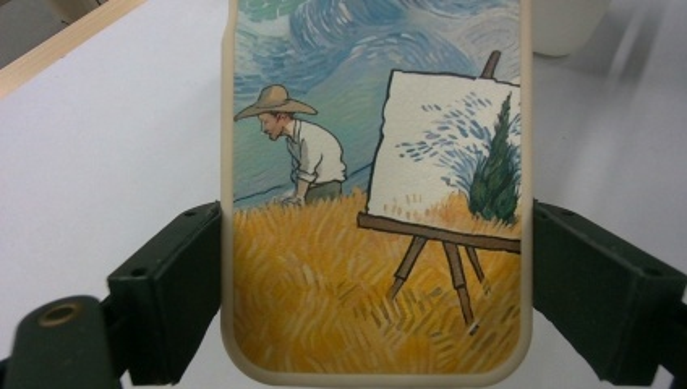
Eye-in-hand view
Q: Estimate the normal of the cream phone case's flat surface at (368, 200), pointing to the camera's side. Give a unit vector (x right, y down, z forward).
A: (0.00, -0.01, -1.00)
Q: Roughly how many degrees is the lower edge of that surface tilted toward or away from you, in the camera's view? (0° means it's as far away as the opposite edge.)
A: 0°
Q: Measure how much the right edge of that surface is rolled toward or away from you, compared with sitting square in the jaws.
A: 0°
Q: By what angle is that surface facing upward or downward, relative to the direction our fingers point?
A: up by 18°
